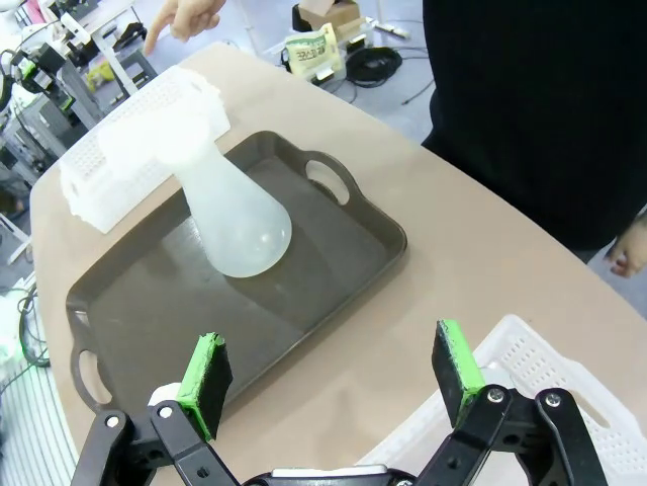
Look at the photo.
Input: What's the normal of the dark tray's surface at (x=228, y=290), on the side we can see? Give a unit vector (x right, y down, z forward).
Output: [-0.22, -0.50, -0.83]
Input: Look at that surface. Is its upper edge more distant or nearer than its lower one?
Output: More distant
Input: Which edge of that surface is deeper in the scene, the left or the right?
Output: Left
